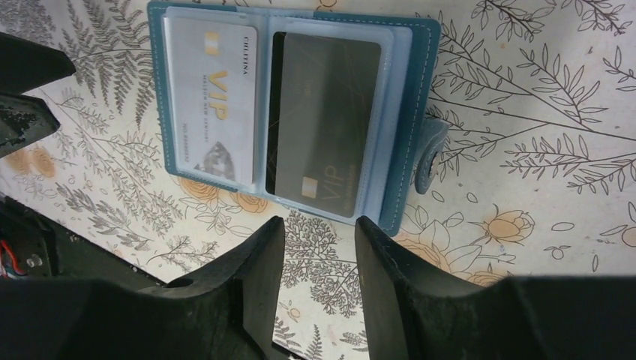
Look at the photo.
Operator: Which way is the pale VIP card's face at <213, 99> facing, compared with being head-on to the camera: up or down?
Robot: down
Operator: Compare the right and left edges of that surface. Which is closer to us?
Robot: right
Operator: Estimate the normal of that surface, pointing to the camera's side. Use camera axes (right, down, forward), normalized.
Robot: [-0.39, 0.34, -0.86]
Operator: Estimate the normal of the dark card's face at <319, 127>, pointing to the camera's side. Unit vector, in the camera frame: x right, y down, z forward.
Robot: [-0.39, 0.32, -0.86]
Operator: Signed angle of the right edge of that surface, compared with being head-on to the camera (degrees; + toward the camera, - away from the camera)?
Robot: 23
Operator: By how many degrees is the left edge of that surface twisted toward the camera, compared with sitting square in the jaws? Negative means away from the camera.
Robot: -22
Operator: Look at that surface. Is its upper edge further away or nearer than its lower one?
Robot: nearer
